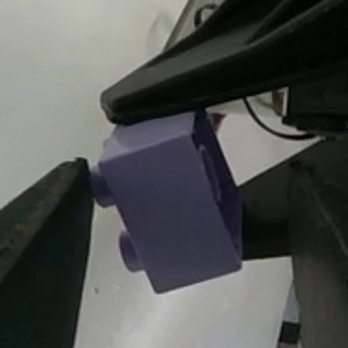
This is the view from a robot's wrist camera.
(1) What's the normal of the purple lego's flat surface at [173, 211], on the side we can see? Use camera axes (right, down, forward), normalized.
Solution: (-0.11, 0.41, -0.90)
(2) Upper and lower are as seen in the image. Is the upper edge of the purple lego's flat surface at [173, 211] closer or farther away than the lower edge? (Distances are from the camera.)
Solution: closer
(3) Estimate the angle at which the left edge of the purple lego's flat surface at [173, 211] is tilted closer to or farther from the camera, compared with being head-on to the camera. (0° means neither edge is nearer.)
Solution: 7° farther
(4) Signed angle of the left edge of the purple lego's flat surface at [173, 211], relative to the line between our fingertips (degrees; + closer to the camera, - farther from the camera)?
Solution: -3
